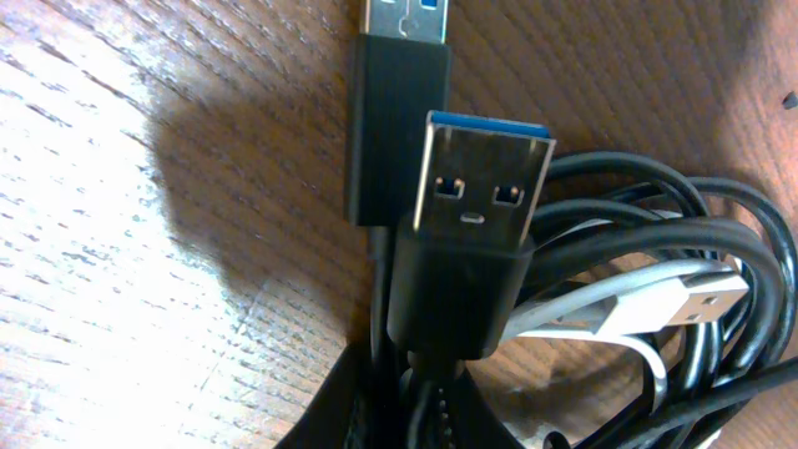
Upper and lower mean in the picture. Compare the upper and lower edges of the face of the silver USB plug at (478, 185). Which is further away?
lower
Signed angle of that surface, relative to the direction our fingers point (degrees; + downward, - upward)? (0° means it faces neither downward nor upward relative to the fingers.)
1
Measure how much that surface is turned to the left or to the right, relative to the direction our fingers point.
1° right
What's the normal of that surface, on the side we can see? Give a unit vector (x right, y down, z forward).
x=0.00, y=0.45, z=-0.89
